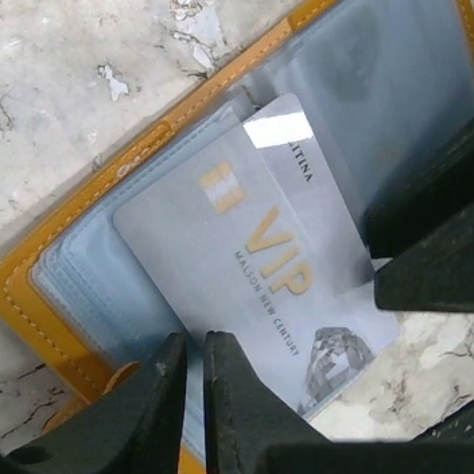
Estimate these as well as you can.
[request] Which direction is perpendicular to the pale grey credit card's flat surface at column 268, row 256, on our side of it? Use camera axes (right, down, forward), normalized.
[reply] [0.46, 0.20, -0.86]
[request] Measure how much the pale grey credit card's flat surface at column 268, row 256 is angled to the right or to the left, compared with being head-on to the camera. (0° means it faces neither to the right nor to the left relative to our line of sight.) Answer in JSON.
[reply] {"direction": "right", "degrees": 31}
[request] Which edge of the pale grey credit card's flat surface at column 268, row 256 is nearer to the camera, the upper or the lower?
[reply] upper
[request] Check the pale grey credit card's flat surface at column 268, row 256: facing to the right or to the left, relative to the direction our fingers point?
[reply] right
